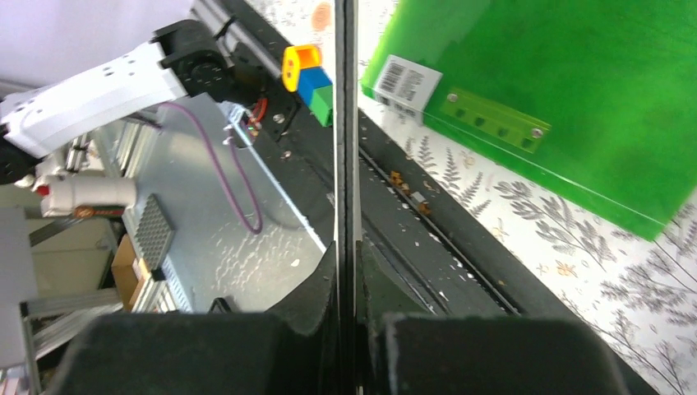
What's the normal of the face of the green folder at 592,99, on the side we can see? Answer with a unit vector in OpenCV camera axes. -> (-0.60, -0.05, -0.80)
